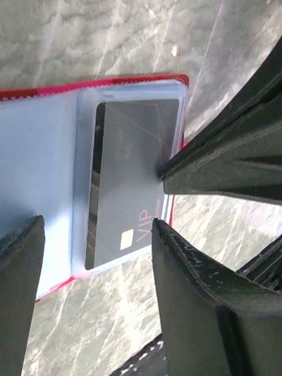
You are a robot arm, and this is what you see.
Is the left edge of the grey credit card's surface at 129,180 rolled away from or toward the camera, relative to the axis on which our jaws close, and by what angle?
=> 40° toward
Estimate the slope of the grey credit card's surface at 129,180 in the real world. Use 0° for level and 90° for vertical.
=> 2°
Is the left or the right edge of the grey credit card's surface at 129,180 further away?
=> Right
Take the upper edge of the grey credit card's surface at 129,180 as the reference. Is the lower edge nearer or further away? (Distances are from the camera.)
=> Further away
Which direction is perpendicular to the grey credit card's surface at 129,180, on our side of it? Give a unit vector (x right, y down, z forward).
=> (0.69, 0.34, -0.64)
